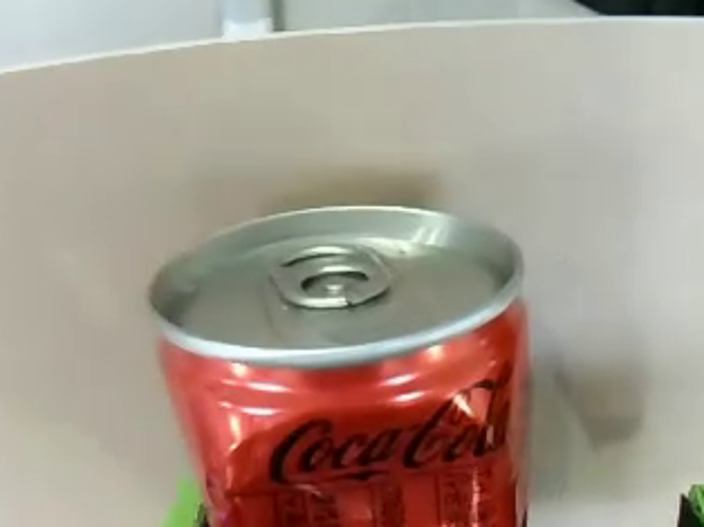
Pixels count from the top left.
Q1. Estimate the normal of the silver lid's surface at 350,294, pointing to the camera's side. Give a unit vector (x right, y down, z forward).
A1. x=-0.06, y=-0.90, z=-0.43

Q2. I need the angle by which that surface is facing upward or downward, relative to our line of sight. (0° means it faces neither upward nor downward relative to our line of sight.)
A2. up by 62 degrees

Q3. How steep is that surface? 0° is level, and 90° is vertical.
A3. 85 degrees

